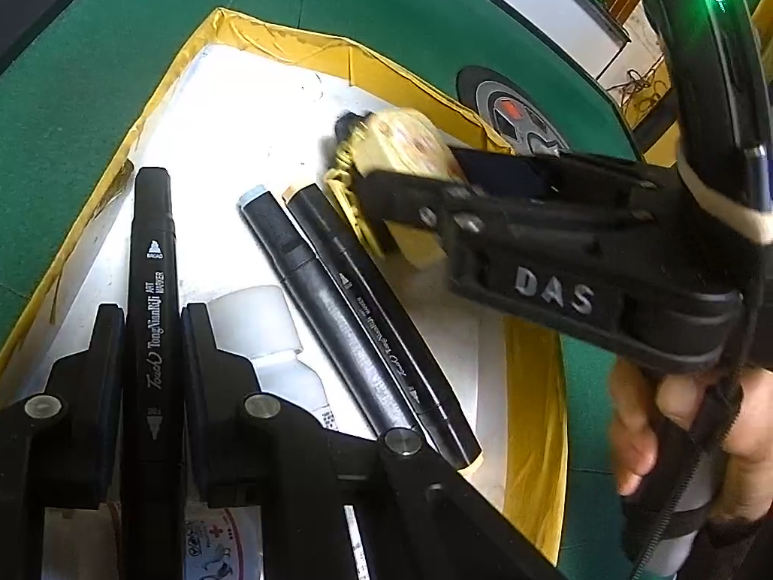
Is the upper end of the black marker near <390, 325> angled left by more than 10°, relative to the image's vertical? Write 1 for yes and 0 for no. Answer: 1
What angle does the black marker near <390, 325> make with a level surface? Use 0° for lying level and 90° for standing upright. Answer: 3°.
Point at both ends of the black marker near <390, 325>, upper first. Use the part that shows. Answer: <298, 189> and <470, 465>
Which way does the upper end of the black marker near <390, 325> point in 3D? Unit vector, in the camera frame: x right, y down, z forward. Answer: [-0.57, -0.82, 0.03]
